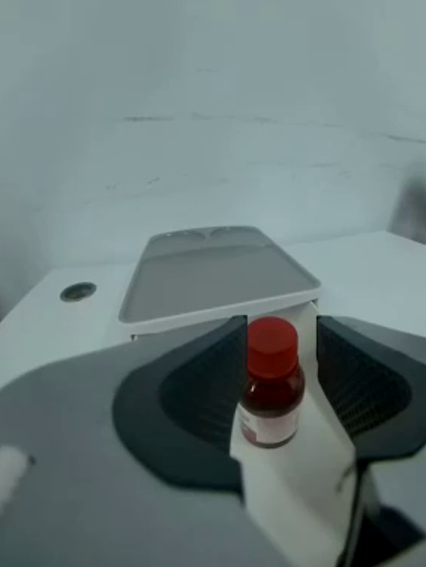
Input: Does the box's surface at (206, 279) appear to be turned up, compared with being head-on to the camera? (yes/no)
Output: yes
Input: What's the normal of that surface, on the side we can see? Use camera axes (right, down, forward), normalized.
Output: x=-0.10, y=-0.86, z=-0.50
